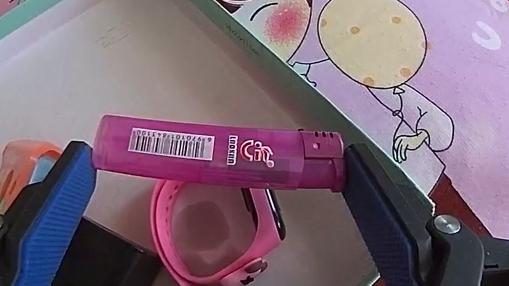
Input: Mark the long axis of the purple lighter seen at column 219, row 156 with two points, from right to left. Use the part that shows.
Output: column 345, row 163 and column 93, row 140
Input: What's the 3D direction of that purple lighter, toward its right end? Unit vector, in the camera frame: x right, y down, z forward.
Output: [1.00, 0.08, 0.05]
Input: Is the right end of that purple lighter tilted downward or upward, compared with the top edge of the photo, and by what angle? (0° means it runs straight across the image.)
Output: 5° downward
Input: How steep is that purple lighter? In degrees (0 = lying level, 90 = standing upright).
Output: 10°
